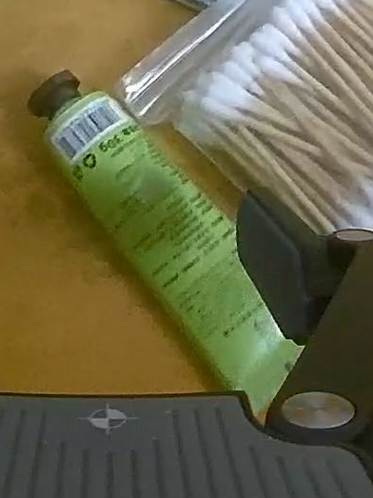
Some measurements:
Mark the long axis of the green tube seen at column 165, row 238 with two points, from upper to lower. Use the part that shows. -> column 54, row 74 and column 279, row 398
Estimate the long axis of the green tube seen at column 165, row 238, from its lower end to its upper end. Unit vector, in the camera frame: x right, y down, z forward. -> x=-0.57, y=-0.82, z=0.02
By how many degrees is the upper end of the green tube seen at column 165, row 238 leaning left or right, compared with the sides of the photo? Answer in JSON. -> {"direction": "left", "degrees": 35}
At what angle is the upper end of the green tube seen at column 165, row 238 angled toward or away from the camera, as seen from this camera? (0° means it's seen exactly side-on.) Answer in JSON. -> {"direction": "away", "degrees": 3}
